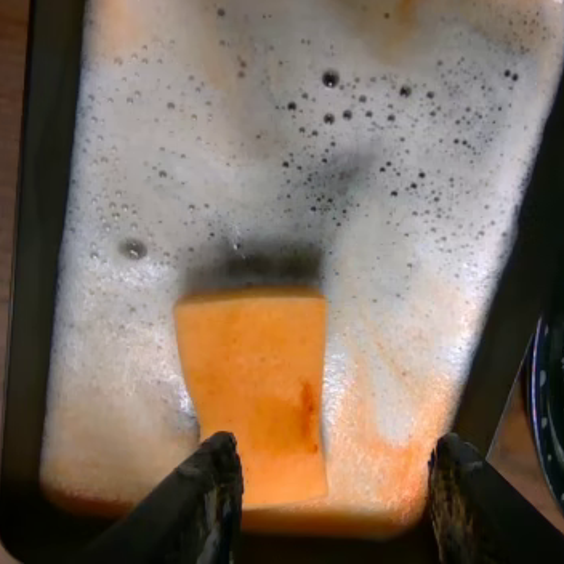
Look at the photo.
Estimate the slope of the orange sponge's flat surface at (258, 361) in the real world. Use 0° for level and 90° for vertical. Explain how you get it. Normal (right, down, forward): [0.01, 0.29, -0.96]
Up: [0.06, 0.32, -0.95]
Result: 3°.
